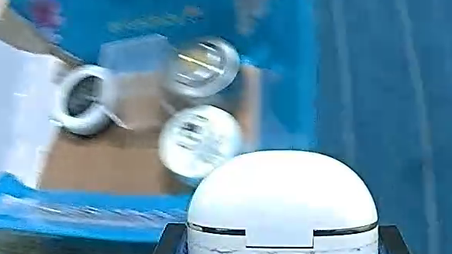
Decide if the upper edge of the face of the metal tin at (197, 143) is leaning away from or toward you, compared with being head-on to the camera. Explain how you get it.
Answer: Normal (right, down, forward): [-0.32, -0.48, -0.81]
Result: Away
